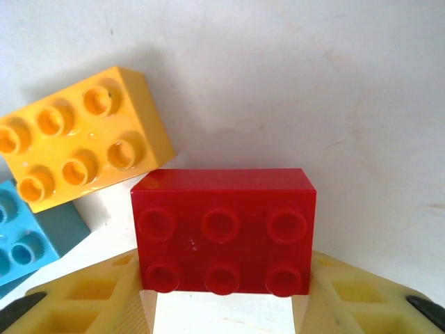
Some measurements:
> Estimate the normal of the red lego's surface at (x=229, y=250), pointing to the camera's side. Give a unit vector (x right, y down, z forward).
(-0.07, 0.23, -0.97)
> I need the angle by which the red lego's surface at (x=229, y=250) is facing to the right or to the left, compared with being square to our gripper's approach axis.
4 degrees left.
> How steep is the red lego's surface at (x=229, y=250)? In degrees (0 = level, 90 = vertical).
2 degrees.
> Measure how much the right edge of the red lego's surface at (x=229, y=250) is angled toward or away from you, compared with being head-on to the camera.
3 degrees toward.
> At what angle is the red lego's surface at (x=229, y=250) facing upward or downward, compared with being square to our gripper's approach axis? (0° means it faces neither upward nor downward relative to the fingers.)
14 degrees up.
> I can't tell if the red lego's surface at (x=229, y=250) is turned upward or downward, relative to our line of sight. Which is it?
Down.
